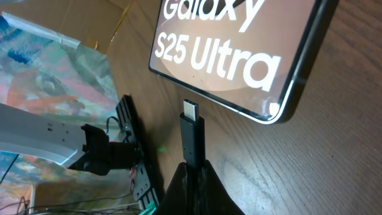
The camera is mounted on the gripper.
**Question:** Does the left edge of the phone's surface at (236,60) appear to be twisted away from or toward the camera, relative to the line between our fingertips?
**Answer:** Away

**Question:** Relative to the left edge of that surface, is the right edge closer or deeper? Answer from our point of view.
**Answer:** Closer

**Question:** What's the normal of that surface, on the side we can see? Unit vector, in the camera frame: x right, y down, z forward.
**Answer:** [-0.73, -0.06, -0.68]

